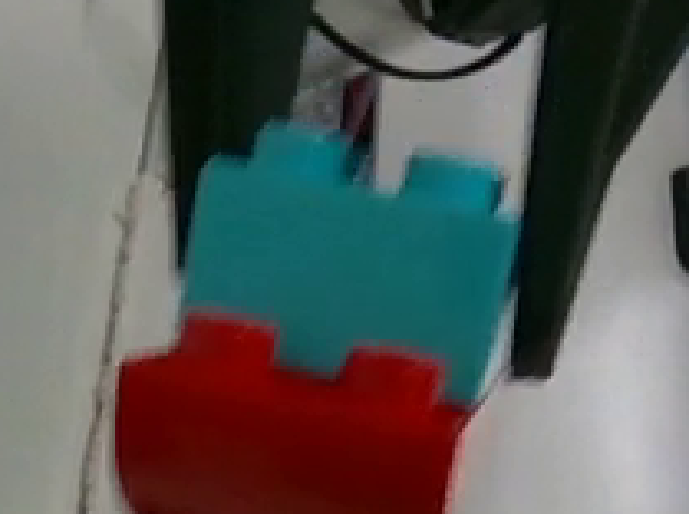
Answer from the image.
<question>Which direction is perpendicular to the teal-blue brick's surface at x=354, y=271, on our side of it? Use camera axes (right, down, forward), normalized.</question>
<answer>[-0.16, -0.02, -0.99]</answer>
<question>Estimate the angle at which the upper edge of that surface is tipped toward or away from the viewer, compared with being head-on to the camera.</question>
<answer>0°</answer>
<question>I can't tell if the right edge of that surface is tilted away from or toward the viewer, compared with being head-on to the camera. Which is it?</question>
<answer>toward</answer>
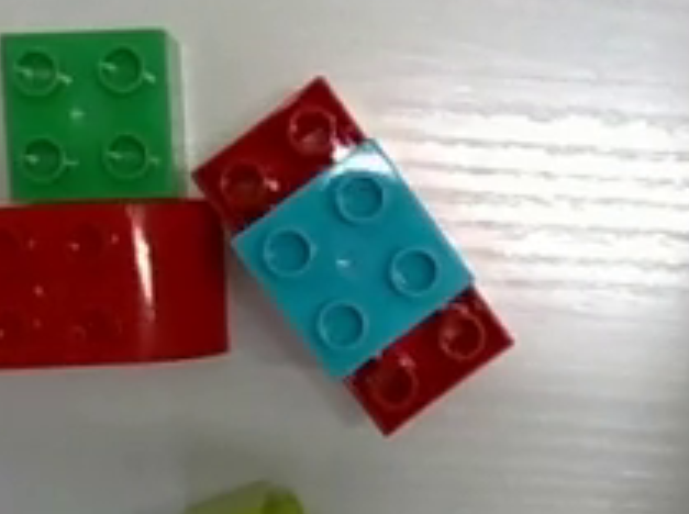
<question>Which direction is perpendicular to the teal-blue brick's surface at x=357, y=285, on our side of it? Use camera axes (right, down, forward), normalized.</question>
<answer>[-0.05, 0.06, -1.00]</answer>
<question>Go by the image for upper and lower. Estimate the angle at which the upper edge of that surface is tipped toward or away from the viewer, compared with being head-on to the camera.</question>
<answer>5° toward</answer>
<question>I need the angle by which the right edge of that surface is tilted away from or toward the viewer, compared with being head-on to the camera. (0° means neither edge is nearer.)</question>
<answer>2° toward</answer>
